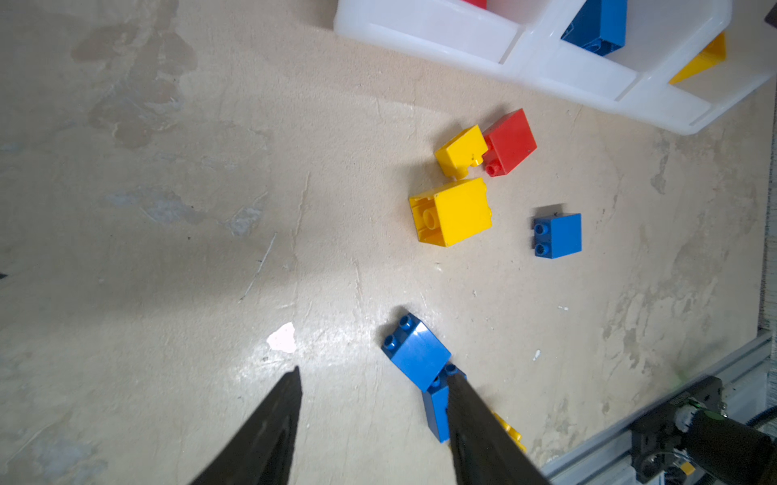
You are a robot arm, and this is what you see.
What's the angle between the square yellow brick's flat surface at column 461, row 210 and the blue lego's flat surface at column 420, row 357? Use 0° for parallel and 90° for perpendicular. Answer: 0°.
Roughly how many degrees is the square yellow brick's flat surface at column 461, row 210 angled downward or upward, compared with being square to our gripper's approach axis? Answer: 22° upward.
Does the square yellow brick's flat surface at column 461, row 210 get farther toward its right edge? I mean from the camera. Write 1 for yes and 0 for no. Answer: 1
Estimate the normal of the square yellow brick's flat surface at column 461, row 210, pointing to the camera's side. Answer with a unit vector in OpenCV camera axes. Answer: (0.42, 0.10, -0.90)
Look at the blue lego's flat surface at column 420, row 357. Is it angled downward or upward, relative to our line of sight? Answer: Downward.
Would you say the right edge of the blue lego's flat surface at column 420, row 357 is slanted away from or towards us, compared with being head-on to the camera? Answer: Away from us.
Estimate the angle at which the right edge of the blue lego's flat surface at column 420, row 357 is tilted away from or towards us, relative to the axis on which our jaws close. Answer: 20° away from us.
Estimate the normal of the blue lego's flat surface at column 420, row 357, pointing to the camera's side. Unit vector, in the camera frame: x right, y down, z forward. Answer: (0.41, 0.10, -0.91)
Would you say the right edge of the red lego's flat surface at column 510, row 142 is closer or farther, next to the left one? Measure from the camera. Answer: Farther.
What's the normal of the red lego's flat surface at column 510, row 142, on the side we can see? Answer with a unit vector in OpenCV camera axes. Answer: (0.40, 0.10, -0.91)
